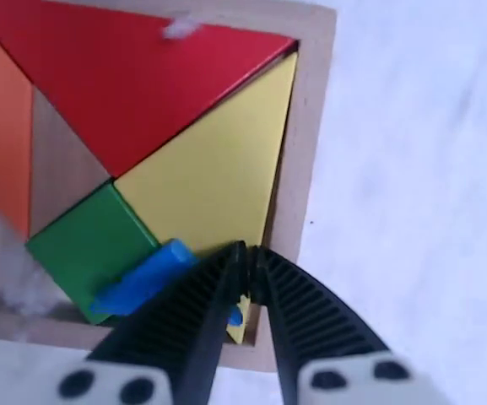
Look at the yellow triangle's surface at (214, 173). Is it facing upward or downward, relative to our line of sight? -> Down
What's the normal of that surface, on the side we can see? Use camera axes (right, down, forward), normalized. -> [-0.03, 0.23, -0.97]
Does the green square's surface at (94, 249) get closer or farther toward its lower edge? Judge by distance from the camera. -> Farther
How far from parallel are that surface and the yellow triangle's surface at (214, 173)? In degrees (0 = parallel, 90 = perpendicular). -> 2°
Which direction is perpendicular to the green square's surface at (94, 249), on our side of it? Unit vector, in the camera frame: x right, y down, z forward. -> [-0.06, 0.24, -0.97]
